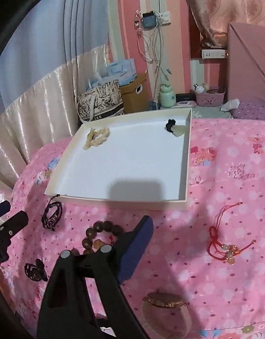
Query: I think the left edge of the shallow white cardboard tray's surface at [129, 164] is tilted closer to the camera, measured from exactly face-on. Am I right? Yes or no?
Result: No.
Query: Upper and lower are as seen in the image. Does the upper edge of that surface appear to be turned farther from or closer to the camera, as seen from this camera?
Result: Farther.
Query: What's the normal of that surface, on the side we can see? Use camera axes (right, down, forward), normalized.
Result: [-0.36, -0.60, -0.71]
